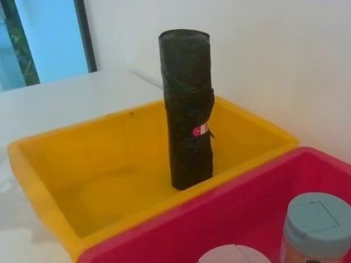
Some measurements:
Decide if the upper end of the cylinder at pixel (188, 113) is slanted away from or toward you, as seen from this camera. toward
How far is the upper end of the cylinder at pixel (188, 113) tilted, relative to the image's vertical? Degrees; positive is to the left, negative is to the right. 3
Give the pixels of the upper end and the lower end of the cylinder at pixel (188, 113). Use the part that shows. (183, 29) and (192, 189)
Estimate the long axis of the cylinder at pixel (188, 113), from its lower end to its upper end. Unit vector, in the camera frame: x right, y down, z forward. [-0.06, -0.85, -0.53]
